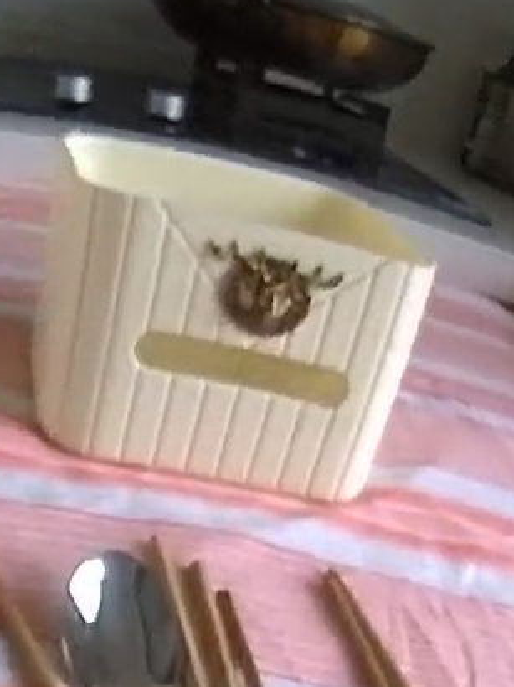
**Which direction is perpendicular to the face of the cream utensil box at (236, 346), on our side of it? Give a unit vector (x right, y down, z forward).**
[0.19, 0.39, -0.90]

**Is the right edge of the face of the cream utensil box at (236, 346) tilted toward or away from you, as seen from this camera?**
Away from me

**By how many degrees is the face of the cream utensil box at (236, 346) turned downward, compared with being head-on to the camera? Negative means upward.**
23

